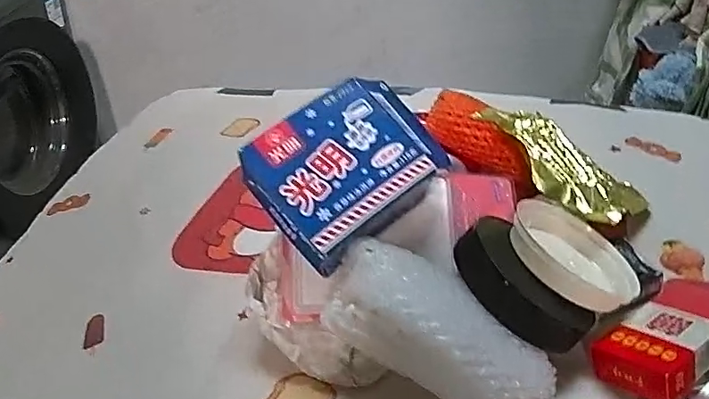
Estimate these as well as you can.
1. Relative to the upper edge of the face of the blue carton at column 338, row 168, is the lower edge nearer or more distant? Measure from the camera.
Nearer.
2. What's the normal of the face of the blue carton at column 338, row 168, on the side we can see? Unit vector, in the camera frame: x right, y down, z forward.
x=0.09, y=-0.40, z=-0.91
